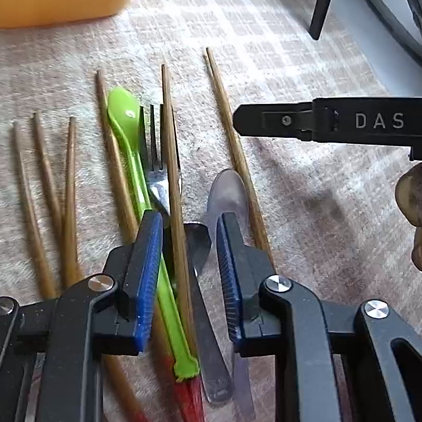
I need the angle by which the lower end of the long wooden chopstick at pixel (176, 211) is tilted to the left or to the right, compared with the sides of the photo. 5 deg right
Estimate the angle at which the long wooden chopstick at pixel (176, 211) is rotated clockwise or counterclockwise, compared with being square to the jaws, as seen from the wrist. 7 deg CCW
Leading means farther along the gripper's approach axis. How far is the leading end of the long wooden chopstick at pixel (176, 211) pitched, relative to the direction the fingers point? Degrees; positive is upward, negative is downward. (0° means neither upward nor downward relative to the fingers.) 51
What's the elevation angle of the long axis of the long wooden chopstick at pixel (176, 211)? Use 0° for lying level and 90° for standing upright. 2 deg
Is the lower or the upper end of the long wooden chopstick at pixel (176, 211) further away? upper
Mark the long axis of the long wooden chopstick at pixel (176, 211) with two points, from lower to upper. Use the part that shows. (190, 356) and (164, 64)
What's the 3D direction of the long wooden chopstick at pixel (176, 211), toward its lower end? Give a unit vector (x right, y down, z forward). x=0.12, y=0.98, z=-0.18
